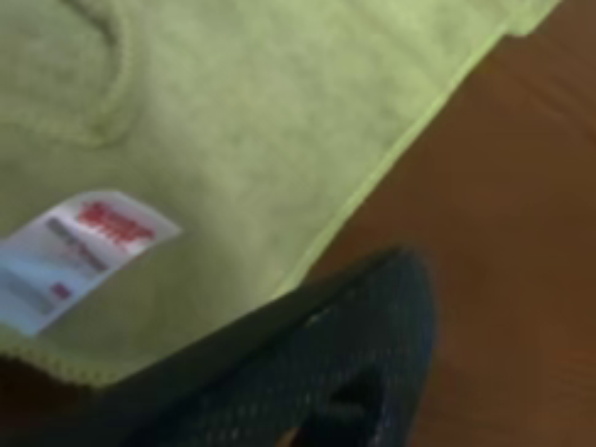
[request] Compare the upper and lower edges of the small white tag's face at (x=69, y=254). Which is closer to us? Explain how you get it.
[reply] Normal (right, down, forward): x=0.50, y=-0.32, z=-0.80
Result: Lower.
